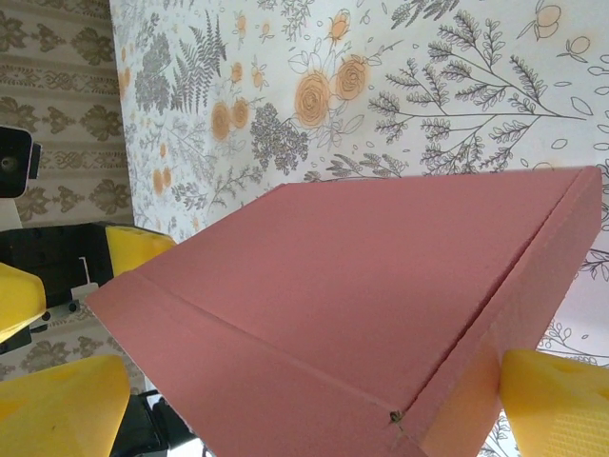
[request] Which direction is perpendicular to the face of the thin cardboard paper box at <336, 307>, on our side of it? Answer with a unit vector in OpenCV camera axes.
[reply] x=-0.31, y=-0.88, z=-0.35
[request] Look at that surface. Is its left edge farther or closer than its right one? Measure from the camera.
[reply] farther
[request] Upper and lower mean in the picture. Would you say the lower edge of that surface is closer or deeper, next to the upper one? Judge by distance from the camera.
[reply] closer
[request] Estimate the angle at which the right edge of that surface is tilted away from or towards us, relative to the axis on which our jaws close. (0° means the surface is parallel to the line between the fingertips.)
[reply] towards by 17 degrees
